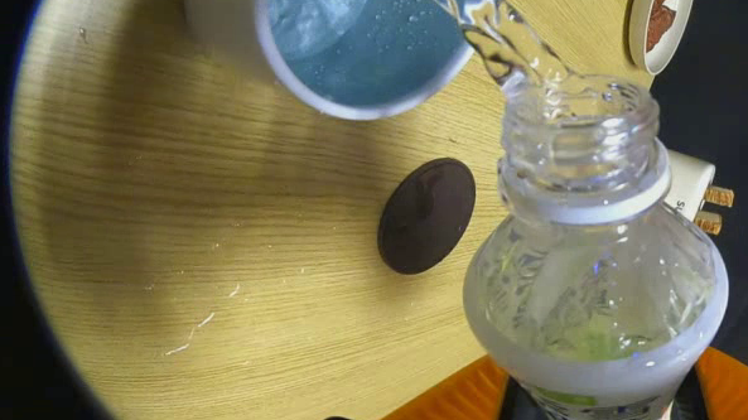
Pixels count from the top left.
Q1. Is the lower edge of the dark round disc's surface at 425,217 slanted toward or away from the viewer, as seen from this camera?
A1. Away.

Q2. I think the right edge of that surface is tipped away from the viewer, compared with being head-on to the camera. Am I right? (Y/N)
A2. Y

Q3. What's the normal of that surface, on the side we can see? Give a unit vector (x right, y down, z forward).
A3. x=0.64, y=0.40, z=-0.65

